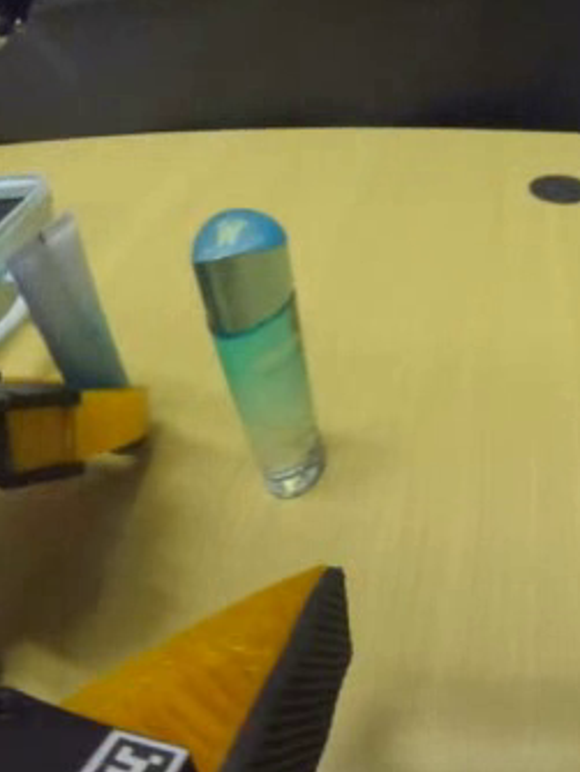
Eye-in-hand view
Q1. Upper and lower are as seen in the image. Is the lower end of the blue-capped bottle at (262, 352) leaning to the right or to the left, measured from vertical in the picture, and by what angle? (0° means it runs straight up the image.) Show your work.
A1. Ends: lower (301, 494); upper (232, 209)
Result: To the right by 14 deg.

